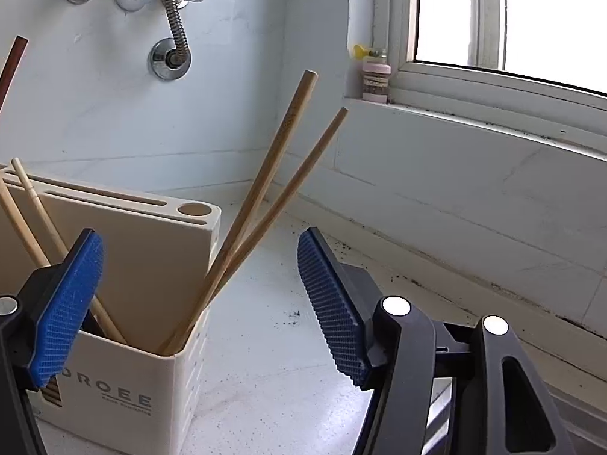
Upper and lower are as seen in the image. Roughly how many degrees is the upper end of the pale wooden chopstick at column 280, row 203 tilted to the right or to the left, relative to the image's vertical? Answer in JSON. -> {"direction": "right", "degrees": 36}
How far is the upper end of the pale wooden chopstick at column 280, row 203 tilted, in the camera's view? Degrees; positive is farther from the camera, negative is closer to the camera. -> -3
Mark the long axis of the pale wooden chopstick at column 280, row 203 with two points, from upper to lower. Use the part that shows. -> column 345, row 108 and column 209, row 294
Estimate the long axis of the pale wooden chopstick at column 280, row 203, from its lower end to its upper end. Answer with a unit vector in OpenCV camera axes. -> (0.60, -0.80, -0.06)
